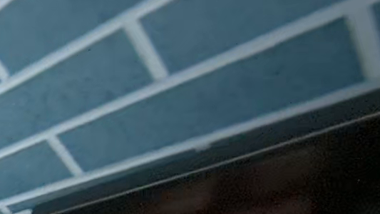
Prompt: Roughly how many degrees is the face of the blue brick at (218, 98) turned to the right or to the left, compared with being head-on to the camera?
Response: To the left by 8 degrees.

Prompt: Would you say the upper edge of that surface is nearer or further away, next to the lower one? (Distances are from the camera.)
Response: Nearer.

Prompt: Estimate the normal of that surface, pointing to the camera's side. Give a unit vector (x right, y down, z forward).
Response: (-0.11, 0.70, -0.71)

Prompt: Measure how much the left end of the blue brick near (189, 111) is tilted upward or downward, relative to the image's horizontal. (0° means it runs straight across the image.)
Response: Downward by 19 degrees.

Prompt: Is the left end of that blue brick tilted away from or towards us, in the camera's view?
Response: Away from us.

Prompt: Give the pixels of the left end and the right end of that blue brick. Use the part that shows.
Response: (64, 155) and (360, 51)

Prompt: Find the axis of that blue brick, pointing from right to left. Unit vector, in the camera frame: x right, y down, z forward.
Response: (-0.91, 0.22, 0.36)

